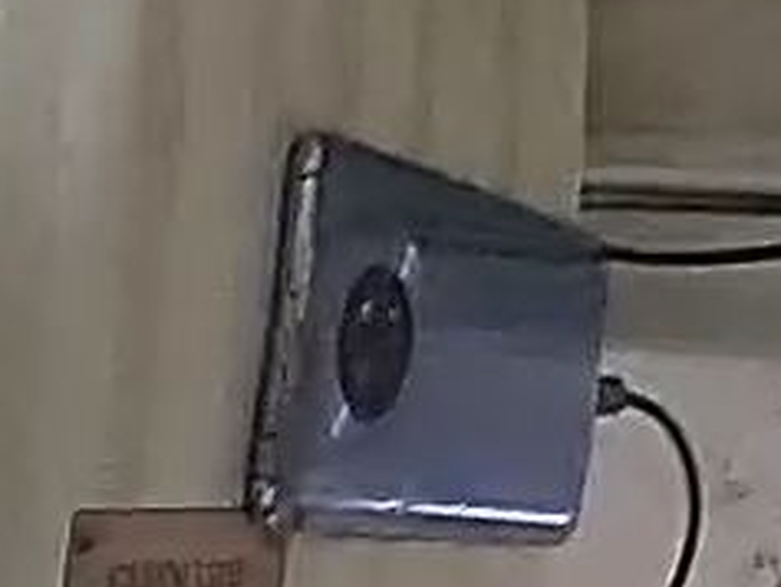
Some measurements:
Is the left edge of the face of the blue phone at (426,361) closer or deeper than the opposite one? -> closer
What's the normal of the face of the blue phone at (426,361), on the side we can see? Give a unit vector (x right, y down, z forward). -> [0.88, 0.07, -0.47]
